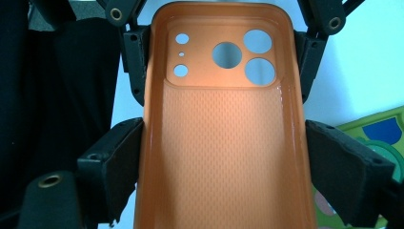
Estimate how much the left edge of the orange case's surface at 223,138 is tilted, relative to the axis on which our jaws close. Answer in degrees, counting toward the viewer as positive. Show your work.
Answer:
Normal (right, down, forward): (0.01, -0.28, -0.96)
Line between the fingertips: (1.00, 0.01, 0.01)
Result: 0
